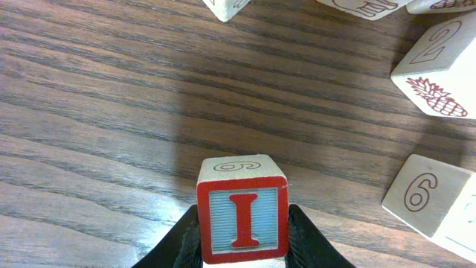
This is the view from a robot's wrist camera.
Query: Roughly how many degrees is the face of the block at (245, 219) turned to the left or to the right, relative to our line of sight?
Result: 3° right.
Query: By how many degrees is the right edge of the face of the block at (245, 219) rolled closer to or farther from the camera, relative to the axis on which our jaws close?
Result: 2° farther.
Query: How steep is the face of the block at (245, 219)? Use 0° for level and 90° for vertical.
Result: 5°.
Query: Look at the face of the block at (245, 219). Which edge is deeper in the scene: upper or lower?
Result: Lower.
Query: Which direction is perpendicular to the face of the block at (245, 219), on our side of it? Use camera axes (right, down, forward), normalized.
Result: (0.02, 0.08, -1.00)
